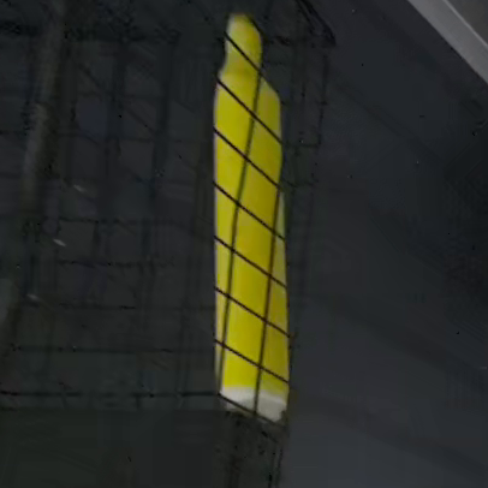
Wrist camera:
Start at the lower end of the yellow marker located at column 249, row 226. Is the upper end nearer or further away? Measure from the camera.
further away
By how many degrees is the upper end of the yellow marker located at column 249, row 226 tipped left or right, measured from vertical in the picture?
left by 1°
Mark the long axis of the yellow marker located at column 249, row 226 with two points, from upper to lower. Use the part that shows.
column 245, row 15 and column 252, row 418
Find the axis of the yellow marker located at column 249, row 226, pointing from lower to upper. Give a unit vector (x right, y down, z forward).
[0.07, -0.83, 0.56]
